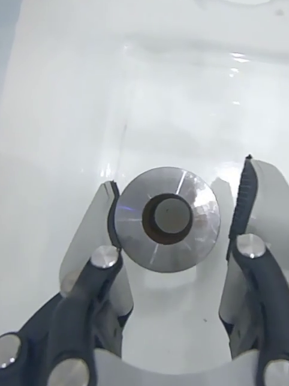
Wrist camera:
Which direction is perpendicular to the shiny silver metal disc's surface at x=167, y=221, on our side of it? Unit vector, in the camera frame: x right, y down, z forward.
x=-0.18, y=-0.09, z=-0.98

